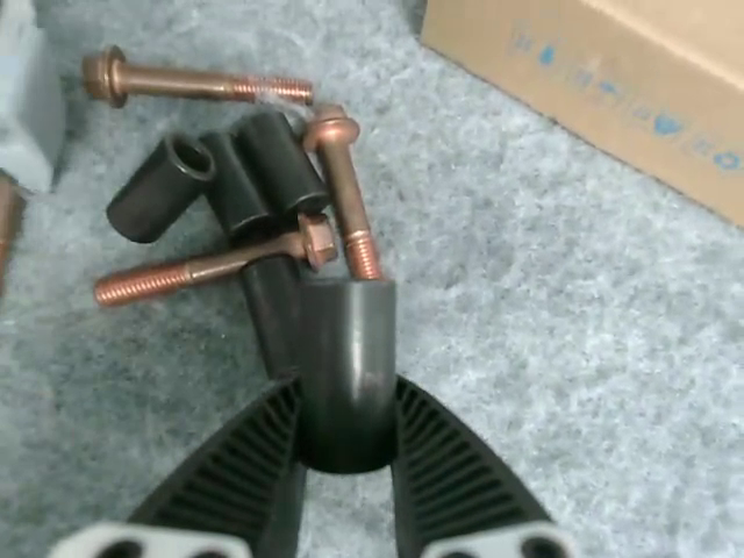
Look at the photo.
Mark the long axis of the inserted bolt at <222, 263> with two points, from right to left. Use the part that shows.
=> <333, 234> and <95, 296>
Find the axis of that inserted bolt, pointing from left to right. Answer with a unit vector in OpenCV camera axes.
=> (0.97, -0.26, 0.03)
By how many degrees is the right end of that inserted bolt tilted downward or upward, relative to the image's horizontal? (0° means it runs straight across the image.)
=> up by 15 deg
